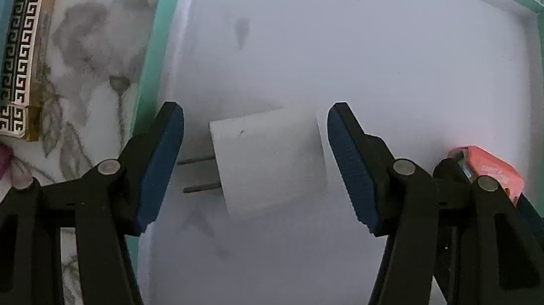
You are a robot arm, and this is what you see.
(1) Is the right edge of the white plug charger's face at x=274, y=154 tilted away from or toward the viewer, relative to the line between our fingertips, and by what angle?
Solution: away by 19 degrees
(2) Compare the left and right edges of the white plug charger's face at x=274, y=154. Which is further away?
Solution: right
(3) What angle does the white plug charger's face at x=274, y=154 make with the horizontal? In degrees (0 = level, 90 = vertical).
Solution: 13 degrees
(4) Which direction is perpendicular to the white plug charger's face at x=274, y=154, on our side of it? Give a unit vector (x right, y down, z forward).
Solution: (0.40, -0.05, -0.92)
